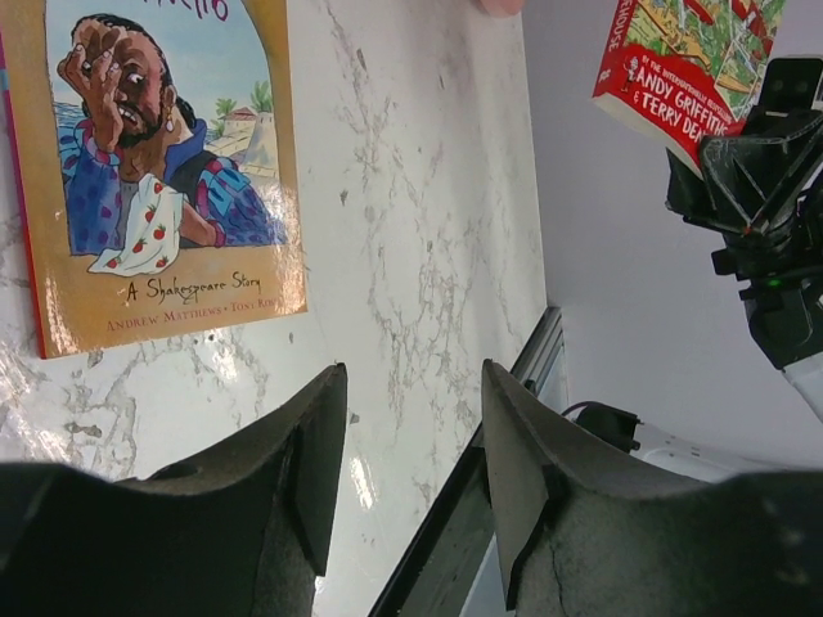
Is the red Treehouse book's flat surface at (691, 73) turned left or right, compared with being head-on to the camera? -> right
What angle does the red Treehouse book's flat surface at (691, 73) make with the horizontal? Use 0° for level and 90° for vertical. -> 37 degrees
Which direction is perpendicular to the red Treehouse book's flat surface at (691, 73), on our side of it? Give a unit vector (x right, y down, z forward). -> x=0.40, y=0.11, z=-0.91
